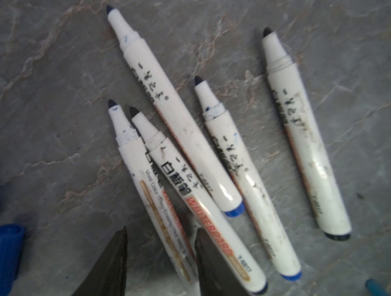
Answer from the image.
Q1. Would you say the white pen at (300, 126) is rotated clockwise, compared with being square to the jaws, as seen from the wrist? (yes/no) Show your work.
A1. Ends: upper (265, 28); lower (340, 240)
Axis, lower to upper (right, down, forward): x=-0.38, y=-0.91, z=-0.18
Fingers: x=-0.21, y=-0.46, z=0.86
Result: No

